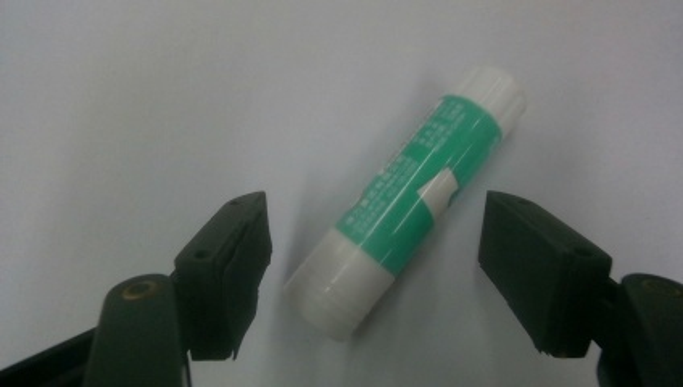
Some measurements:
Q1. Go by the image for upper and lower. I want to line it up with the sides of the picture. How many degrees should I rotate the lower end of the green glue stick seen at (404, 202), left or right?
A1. Turn it right by 39 degrees.

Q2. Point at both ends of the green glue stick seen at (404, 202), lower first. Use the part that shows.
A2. (308, 321) and (507, 74)

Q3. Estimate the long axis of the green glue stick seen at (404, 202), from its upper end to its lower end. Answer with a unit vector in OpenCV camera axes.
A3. [-0.63, 0.77, -0.05]

